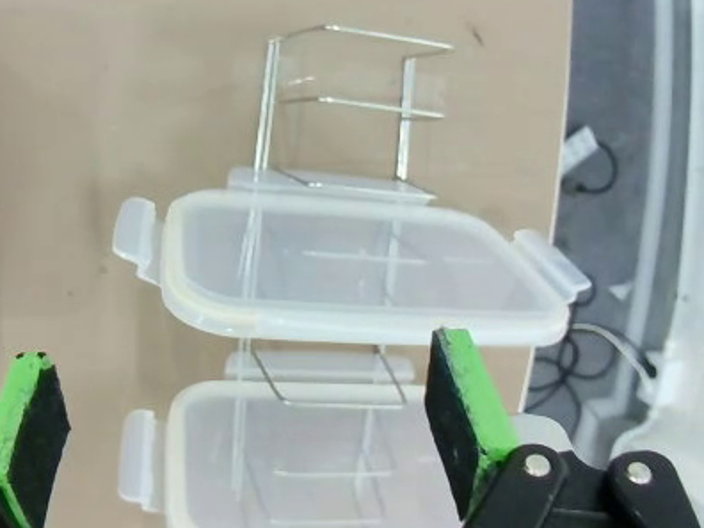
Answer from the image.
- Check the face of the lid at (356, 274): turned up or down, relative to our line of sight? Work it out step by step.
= Normal (right, down, forward): [0.18, -0.90, -0.40]
Result: Up.
